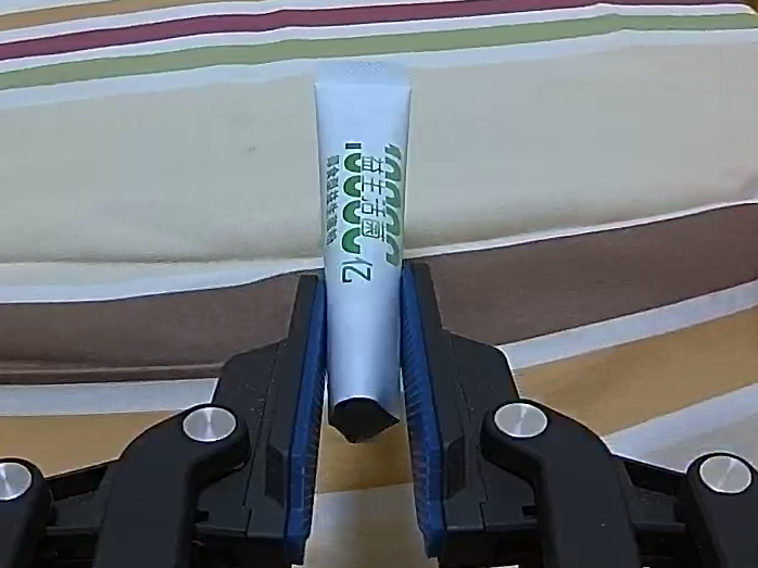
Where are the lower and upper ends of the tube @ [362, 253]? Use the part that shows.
[362, 442] and [362, 63]

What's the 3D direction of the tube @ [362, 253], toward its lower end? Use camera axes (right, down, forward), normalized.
(0.01, 0.87, -0.50)

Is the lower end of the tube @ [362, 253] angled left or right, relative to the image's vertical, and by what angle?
0 deg

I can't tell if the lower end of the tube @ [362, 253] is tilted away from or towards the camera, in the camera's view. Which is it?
Towards

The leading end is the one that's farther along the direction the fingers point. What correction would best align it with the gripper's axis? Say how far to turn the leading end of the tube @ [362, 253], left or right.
0 deg

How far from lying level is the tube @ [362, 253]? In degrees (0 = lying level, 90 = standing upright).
1 deg

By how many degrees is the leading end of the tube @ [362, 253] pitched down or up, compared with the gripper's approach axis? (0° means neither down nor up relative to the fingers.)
32 deg up

